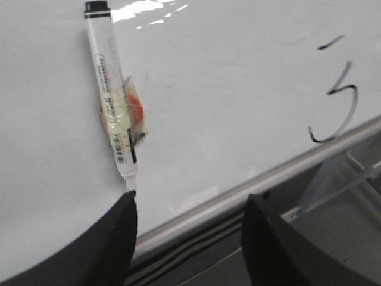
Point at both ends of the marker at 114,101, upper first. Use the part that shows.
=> 95,0 and 130,192
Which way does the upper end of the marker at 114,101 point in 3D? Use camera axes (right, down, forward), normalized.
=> [-0.07, -0.90, -0.44]
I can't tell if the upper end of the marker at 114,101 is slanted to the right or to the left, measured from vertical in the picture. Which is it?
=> Left.
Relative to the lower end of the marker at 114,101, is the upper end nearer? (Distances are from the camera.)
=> Yes.
